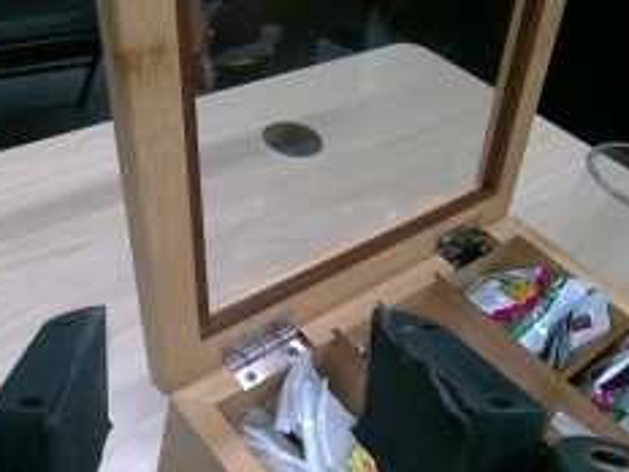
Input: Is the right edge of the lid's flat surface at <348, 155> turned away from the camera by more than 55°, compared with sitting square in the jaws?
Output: nope
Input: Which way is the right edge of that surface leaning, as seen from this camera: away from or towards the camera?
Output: away
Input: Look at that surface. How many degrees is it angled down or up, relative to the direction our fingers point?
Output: down by 14°
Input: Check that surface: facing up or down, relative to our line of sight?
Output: down
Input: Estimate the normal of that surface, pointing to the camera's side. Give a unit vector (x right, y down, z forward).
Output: (0.72, 0.33, -0.61)
